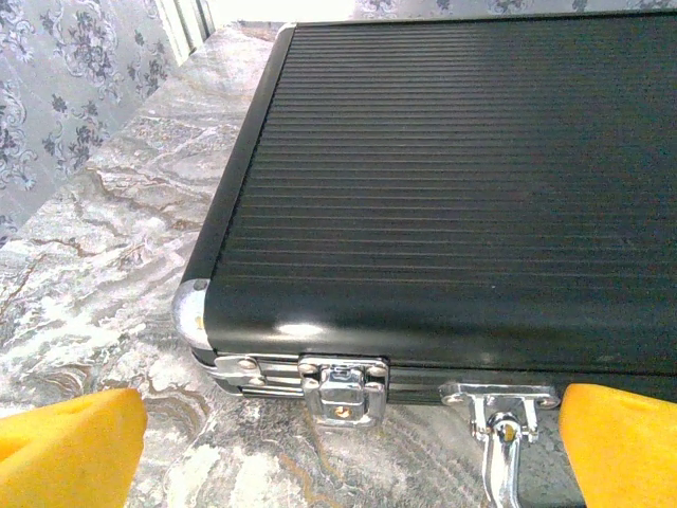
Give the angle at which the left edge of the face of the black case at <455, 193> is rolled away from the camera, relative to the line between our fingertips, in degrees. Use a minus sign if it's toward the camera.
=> 3
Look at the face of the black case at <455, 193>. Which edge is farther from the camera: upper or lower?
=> upper
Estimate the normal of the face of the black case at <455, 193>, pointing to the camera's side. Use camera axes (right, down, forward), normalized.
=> [-0.08, -0.63, -0.77]
